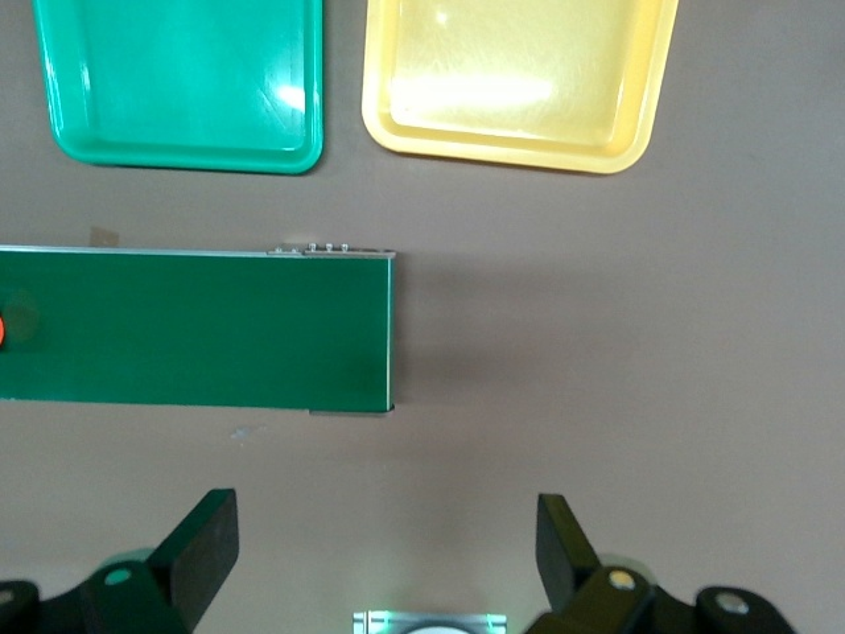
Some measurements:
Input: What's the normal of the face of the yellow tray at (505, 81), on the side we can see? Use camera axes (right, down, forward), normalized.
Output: (-0.02, 0.28, -0.96)
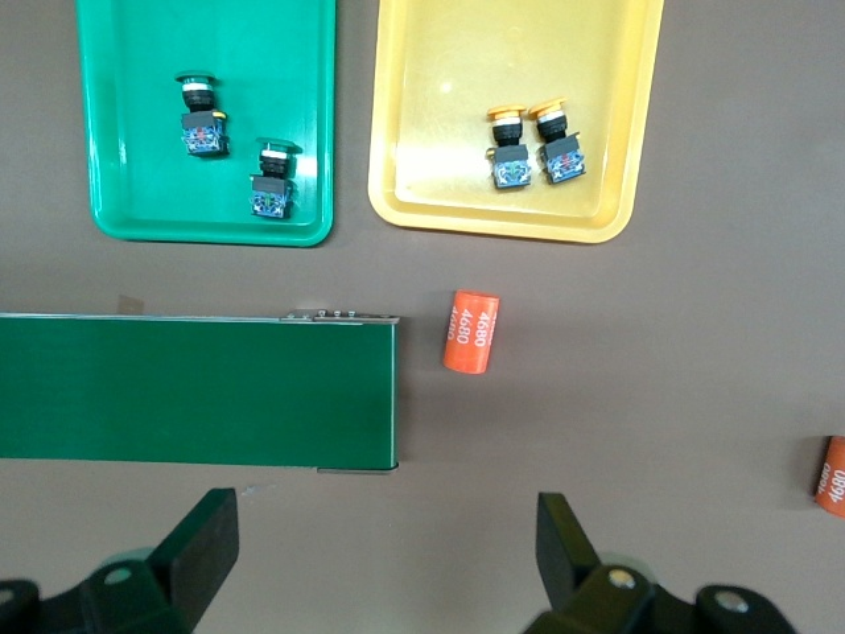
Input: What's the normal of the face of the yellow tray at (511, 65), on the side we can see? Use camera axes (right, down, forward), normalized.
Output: (-0.04, 0.17, -0.98)
